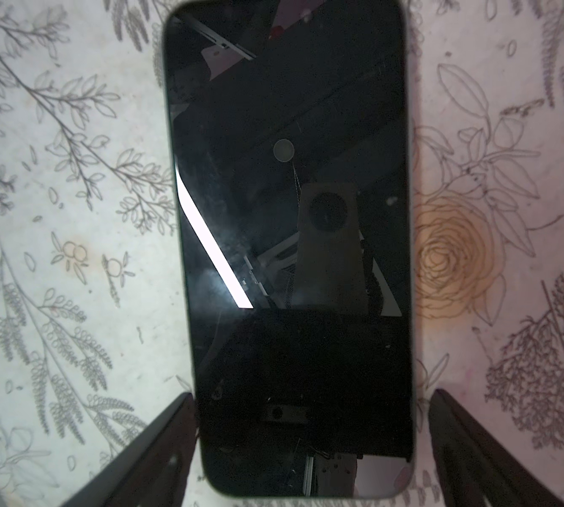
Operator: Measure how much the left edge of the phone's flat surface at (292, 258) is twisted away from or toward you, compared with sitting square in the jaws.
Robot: 2° away from me
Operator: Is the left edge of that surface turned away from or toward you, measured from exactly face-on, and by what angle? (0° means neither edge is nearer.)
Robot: 6° away from me
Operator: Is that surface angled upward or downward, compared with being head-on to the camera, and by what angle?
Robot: 8° downward
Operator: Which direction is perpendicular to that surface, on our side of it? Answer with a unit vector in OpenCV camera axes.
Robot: x=-0.13, y=0.11, z=-0.98
